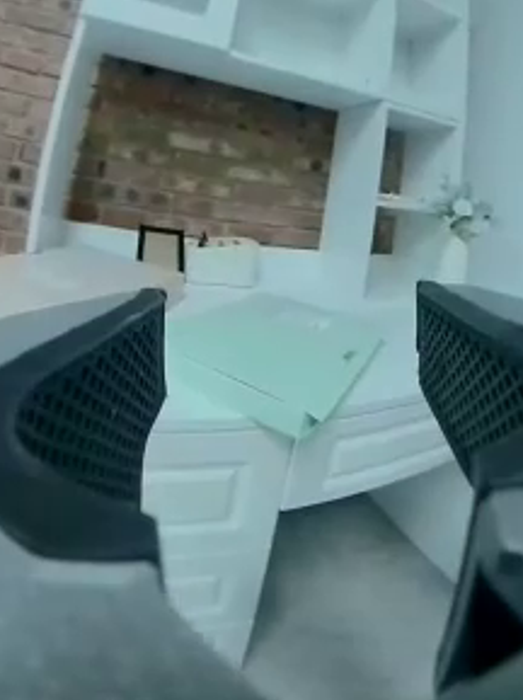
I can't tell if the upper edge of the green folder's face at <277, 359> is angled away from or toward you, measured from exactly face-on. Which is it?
away from me
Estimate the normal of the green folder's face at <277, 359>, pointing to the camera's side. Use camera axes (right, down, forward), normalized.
[0.16, -0.89, -0.42]
